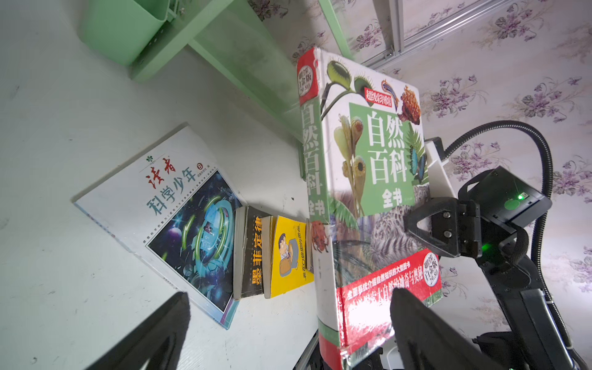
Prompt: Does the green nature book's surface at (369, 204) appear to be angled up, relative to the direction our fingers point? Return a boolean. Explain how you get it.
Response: Normal (right, down, forward): [0.57, -0.09, -0.82]
Fingers: [-0.03, -0.46, 0.89]
Result: true

